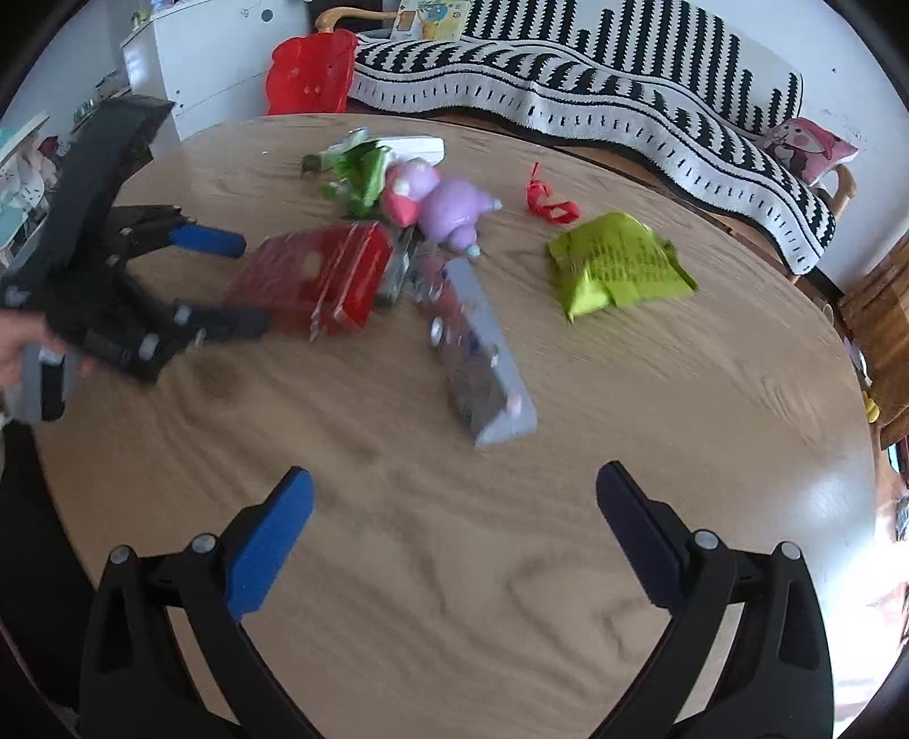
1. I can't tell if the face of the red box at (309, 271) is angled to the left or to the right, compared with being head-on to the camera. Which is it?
to the left
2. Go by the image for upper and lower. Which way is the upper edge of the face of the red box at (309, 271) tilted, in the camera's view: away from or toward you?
away from me
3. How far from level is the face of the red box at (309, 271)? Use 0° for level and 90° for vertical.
15°
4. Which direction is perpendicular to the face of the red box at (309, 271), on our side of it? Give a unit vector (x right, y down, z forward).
[-0.16, -0.37, -0.92]
